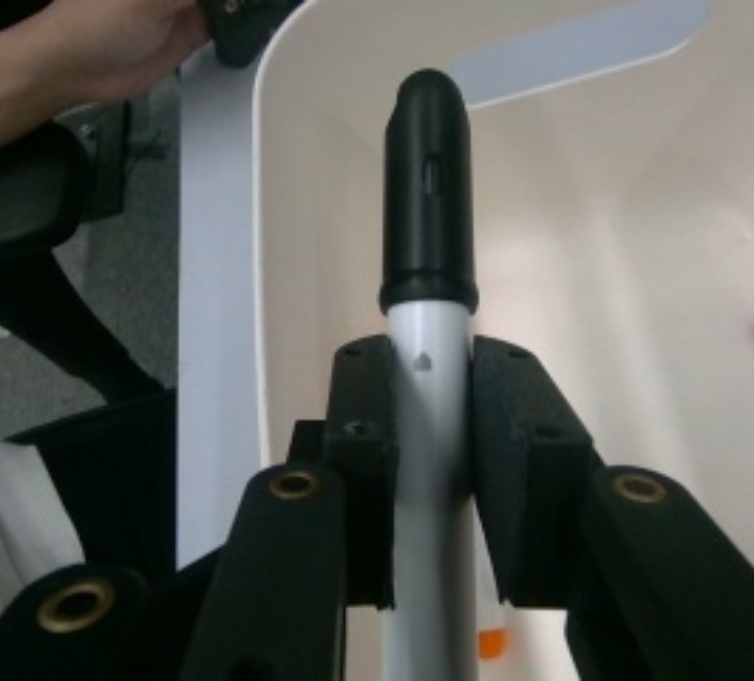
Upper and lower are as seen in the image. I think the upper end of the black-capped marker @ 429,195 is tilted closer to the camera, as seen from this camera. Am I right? No
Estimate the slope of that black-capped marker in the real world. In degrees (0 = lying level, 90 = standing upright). 6°
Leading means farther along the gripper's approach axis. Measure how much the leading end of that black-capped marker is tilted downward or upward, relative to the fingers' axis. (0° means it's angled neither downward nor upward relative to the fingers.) 58° up
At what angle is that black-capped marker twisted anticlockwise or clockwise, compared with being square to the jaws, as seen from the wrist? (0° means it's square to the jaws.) 1° clockwise
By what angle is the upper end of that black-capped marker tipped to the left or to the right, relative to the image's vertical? 0°
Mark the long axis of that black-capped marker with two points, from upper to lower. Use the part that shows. 429,69 and 430,311
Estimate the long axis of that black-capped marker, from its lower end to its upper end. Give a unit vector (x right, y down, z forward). (0.02, -0.97, 0.25)
